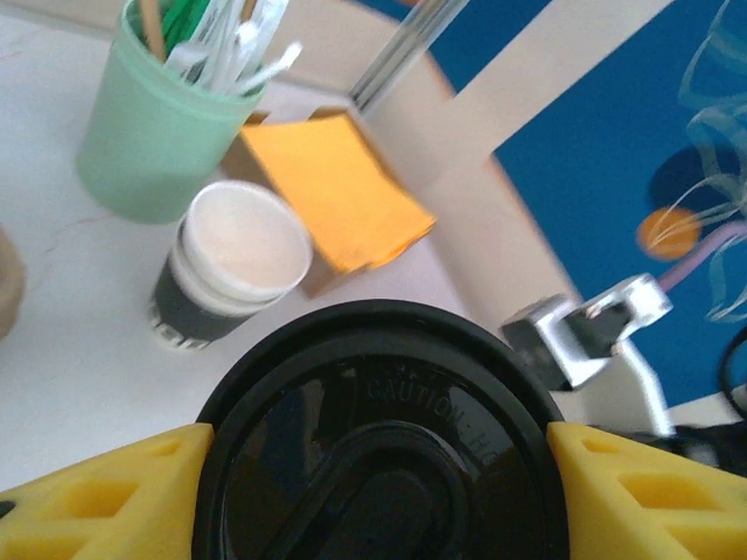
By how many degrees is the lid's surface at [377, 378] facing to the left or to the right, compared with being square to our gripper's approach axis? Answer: 1° to the right.
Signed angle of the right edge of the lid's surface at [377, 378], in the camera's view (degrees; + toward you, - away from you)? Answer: 0
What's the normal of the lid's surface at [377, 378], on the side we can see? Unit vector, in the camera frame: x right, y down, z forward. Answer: [-0.01, -0.32, -0.95]
